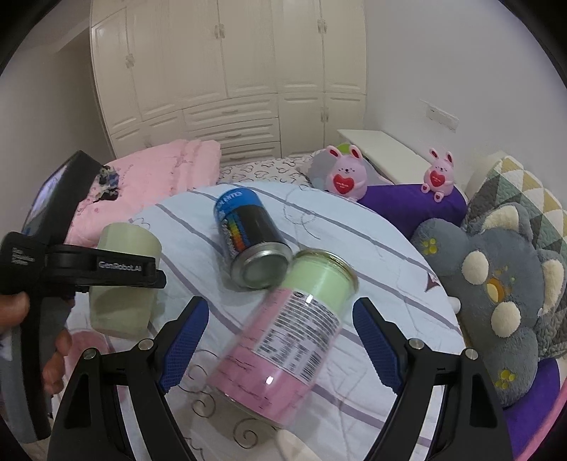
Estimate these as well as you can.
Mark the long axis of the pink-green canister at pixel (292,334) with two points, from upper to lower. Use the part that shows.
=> (334,255) and (244,409)
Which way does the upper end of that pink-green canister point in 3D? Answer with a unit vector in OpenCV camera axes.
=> [0.48, -0.59, 0.65]
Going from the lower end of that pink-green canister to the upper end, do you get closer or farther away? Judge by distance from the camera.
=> farther away
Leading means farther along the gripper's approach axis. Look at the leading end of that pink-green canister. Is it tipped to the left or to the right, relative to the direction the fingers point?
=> right
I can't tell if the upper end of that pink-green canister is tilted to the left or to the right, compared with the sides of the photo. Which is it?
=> right
